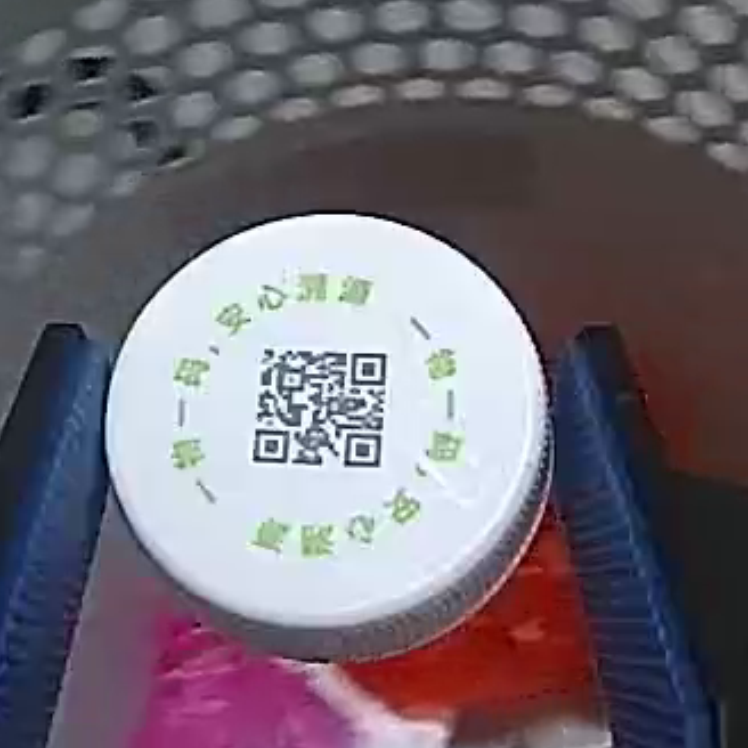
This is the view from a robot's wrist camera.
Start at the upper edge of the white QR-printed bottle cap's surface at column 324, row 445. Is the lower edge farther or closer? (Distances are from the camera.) closer
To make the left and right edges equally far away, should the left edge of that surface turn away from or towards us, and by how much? turn it 6 degrees towards us
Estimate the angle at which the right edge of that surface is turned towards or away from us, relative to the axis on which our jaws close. 6 degrees towards us
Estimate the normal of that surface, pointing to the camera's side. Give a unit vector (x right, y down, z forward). x=-0.08, y=-0.39, z=-0.92
